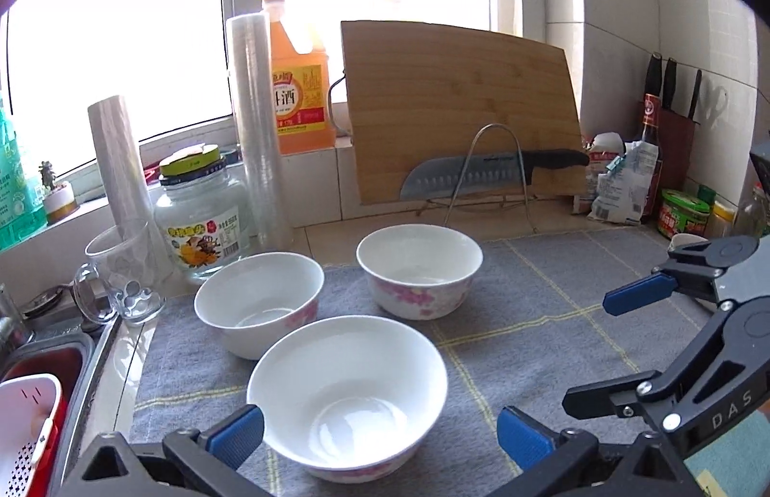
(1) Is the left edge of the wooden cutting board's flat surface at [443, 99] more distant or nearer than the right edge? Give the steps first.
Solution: Normal (right, down, forward): x=0.24, y=0.06, z=-0.97
Result: Nearer.
